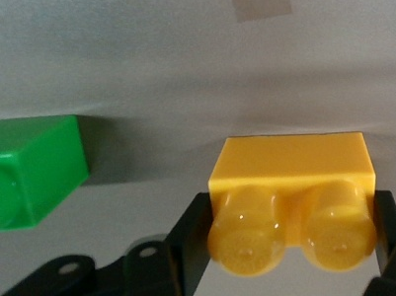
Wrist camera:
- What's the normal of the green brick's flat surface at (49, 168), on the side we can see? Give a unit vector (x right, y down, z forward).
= (0.95, -0.12, -0.29)
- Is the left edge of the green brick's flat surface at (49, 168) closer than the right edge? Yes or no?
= yes
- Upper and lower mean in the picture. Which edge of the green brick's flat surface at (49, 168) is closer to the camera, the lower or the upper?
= lower
